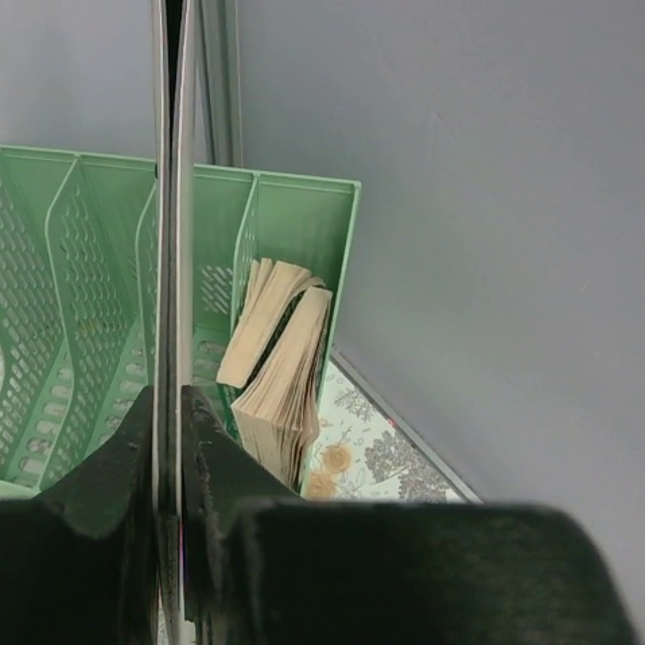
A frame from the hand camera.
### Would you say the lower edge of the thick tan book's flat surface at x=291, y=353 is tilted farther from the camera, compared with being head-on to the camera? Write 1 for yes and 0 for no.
0

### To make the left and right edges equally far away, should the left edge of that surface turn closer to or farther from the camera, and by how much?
turn it farther from the camera by 6°

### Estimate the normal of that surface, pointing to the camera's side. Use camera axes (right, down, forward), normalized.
[0.13, -0.52, -0.84]

